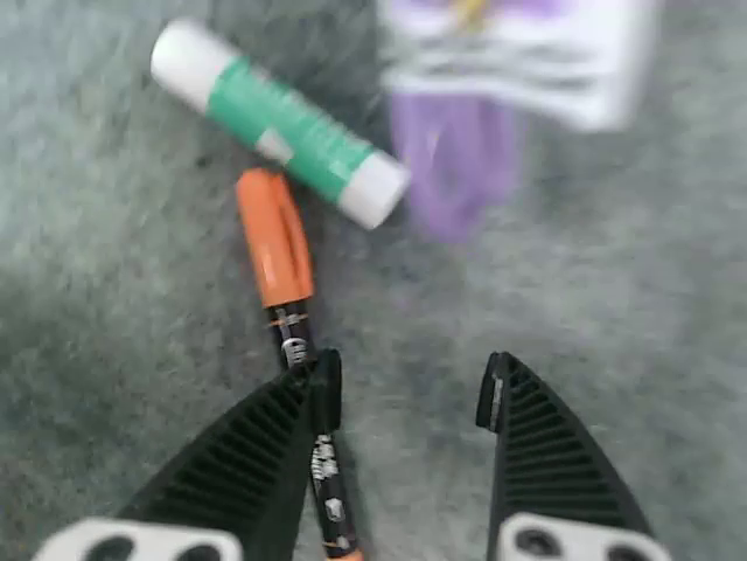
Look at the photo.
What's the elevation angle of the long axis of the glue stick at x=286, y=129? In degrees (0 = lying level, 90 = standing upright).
0°.

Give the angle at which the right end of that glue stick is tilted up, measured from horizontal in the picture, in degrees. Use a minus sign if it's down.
-36

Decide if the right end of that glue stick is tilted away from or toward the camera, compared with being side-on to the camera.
Toward the camera.

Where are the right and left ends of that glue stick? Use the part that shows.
x=394, y=206 and x=159, y=38

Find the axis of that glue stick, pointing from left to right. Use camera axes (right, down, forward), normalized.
[0.81, 0.58, -0.08]

